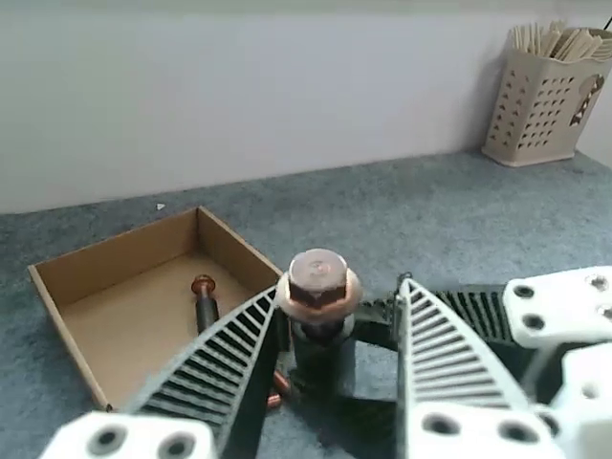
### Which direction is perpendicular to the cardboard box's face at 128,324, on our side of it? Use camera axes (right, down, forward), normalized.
(0.09, -0.81, -0.58)

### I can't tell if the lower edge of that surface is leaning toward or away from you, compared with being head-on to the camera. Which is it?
toward me

